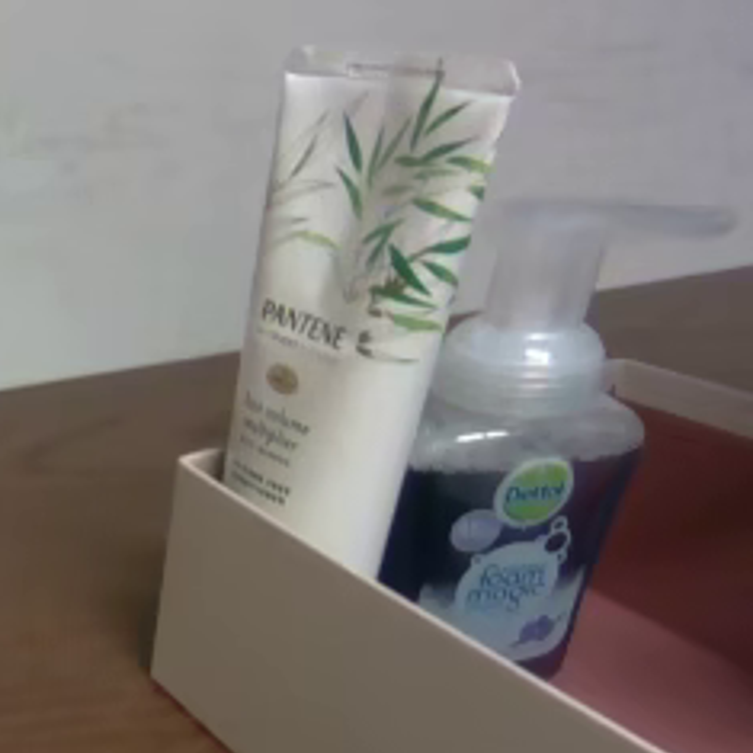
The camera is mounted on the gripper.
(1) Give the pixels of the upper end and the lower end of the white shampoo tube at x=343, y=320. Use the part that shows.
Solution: x=405, y=45 and x=290, y=562
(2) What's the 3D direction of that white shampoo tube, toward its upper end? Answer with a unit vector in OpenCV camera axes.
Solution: [0.16, -0.95, -0.26]
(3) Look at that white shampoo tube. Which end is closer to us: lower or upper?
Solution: upper
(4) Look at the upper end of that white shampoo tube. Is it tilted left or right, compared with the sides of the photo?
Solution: right
